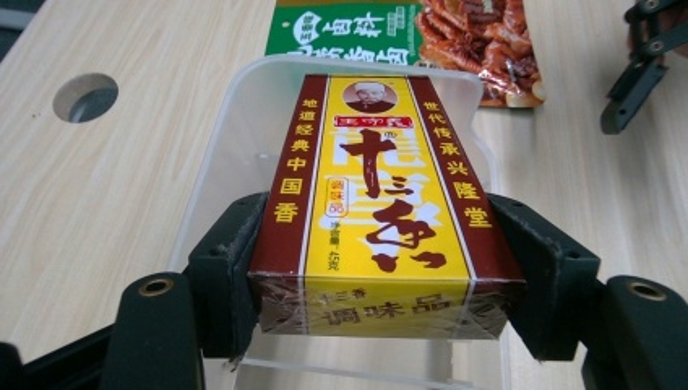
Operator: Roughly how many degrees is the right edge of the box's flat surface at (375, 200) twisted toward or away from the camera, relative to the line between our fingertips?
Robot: 1 degree away
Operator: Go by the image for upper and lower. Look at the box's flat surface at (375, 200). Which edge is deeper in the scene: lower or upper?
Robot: upper
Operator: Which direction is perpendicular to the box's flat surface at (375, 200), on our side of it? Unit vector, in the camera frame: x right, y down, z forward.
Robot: (0.02, -0.76, -0.66)
